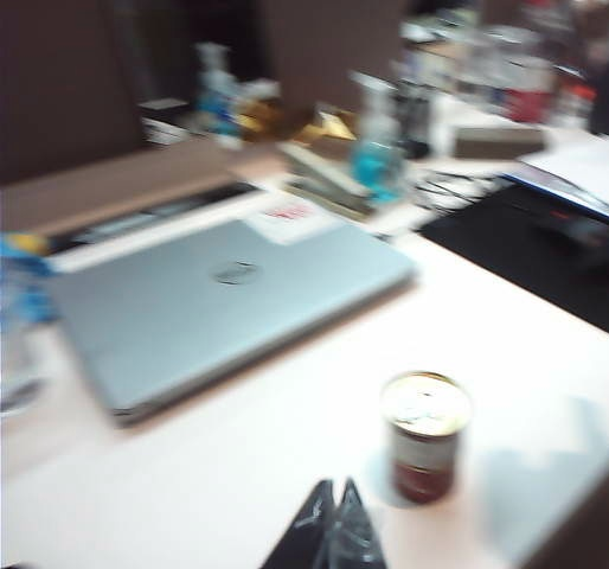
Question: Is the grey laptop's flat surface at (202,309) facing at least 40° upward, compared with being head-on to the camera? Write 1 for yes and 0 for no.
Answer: 1

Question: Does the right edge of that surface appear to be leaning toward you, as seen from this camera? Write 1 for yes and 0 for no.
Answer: 1

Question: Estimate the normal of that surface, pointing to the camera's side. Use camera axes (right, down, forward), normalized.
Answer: [-0.08, -0.82, -0.57]

